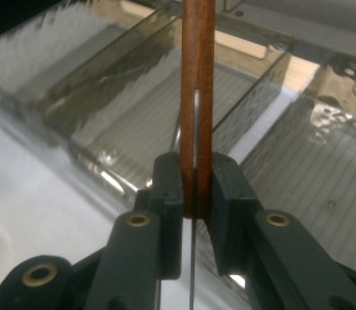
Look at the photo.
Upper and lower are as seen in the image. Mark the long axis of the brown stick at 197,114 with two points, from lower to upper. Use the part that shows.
194,217 and 199,0

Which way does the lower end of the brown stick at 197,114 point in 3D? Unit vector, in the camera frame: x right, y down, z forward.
[-0.02, 1.00, 0.08]

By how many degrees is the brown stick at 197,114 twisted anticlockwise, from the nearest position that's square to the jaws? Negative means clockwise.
0

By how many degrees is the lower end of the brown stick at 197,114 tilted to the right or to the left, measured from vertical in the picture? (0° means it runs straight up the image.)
1° to the left.

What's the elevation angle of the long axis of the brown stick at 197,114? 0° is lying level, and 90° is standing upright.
40°.

